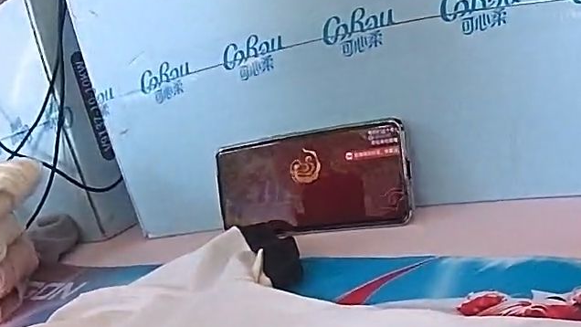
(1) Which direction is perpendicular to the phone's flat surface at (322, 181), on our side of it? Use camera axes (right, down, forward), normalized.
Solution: [-0.52, 0.01, -0.85]
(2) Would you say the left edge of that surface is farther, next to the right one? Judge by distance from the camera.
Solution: yes
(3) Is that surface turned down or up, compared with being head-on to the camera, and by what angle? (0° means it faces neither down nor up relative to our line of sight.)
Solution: 2° down
